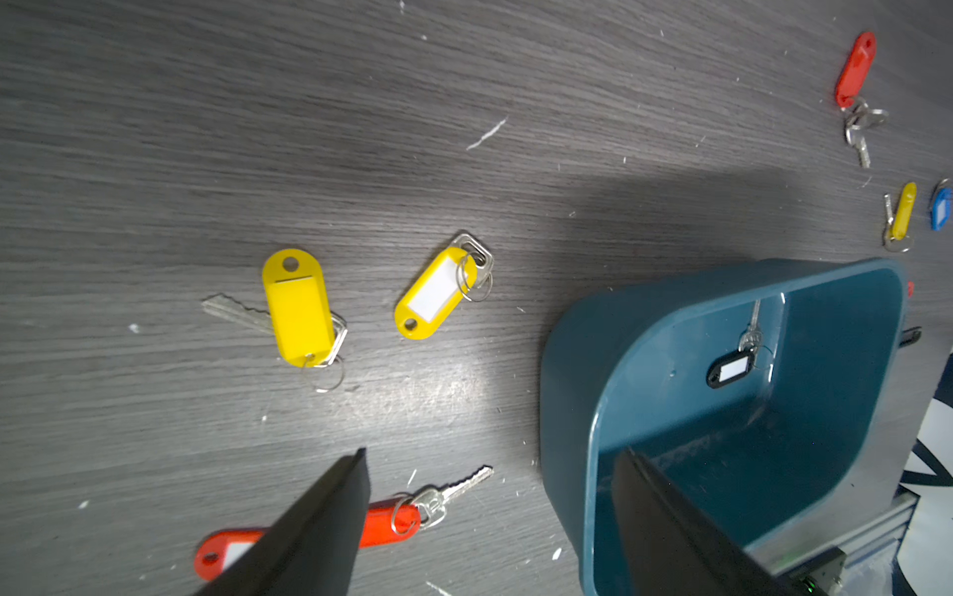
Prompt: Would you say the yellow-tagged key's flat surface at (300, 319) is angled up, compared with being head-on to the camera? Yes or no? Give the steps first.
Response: Normal (right, down, forward): [0.36, 0.20, -0.91]
Result: No.

